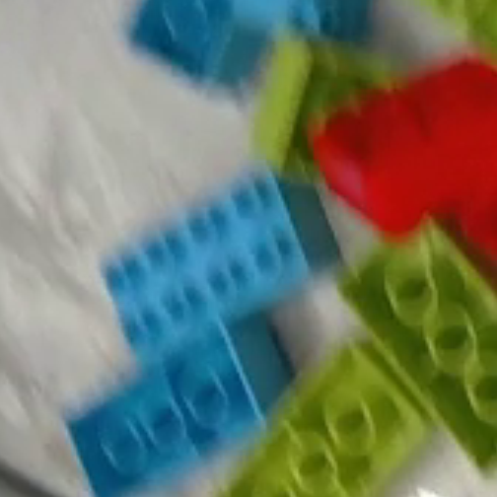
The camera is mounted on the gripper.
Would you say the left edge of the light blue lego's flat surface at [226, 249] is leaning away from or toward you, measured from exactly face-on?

Away from me.

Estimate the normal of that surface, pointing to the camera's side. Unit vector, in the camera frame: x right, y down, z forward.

(-0.58, -0.07, -0.81)

